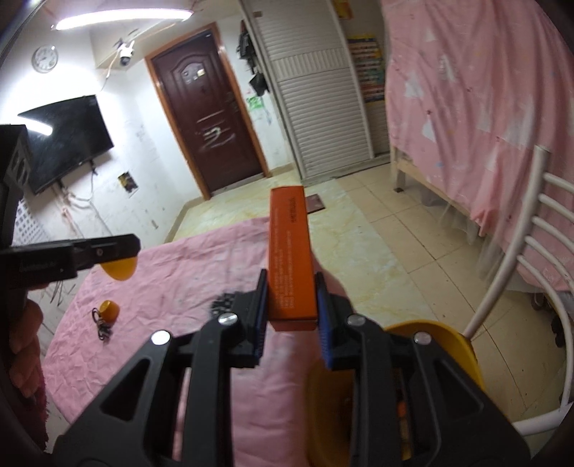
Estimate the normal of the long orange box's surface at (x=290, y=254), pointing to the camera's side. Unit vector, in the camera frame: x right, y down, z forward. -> [-0.10, -0.60, -0.80]
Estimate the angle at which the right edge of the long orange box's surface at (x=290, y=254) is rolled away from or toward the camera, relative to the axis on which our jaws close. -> 5° toward
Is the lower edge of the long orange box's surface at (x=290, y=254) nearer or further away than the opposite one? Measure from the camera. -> nearer
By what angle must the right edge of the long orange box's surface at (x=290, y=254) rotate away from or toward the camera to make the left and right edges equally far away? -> turn it 6° away from the camera
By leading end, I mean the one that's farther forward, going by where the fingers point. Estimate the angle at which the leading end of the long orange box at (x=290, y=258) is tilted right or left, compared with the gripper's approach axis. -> 4° left
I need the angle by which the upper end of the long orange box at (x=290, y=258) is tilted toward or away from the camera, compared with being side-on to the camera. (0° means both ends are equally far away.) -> 34° away
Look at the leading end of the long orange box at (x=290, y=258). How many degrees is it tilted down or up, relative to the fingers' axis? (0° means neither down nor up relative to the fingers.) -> 36° up
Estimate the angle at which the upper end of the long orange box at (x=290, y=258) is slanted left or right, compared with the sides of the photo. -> 4° left
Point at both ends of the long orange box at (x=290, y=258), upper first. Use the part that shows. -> (x=285, y=185) and (x=295, y=330)
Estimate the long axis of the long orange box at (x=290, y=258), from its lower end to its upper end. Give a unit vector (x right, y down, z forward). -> [-0.05, -0.80, 0.60]
